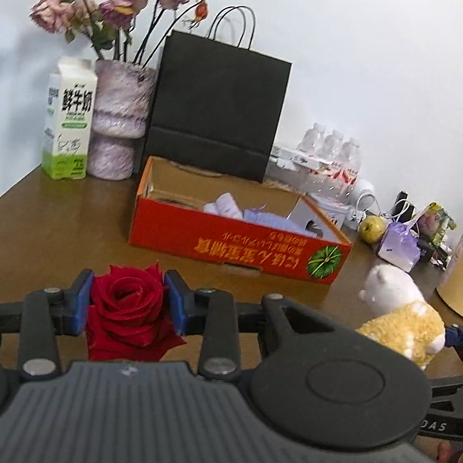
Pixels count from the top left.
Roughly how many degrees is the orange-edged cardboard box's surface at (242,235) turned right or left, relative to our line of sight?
right by 12 degrees
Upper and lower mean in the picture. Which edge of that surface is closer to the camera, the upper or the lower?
the upper edge
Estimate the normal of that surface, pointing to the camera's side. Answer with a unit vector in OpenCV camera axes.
x=0.16, y=0.48, z=-0.86
